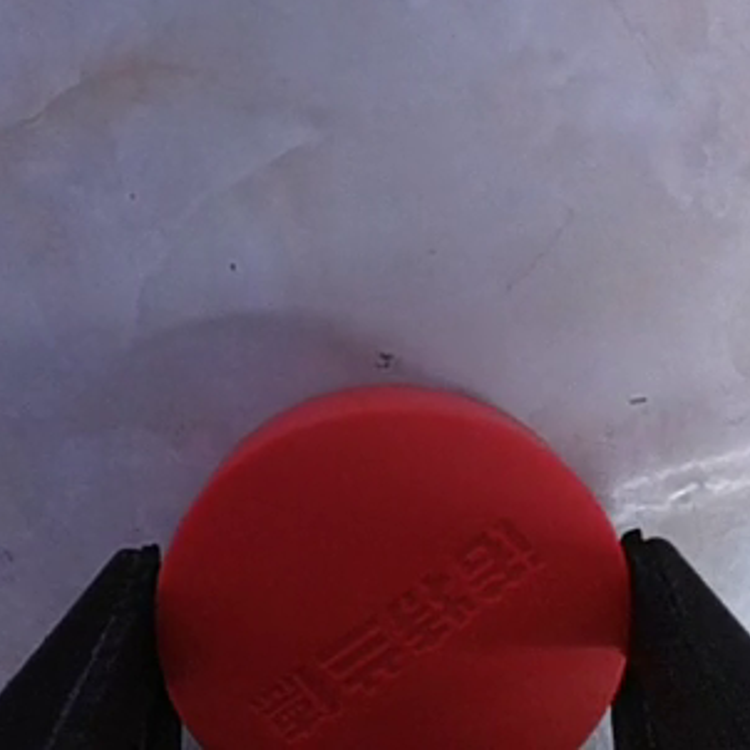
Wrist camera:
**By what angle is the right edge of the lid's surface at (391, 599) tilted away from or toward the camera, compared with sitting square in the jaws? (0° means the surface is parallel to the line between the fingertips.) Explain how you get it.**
Normal (right, down, forward): x=0.01, y=0.02, z=-1.00
Line between the fingertips: x=1.00, y=-0.02, z=-0.02
Result: 2° away.

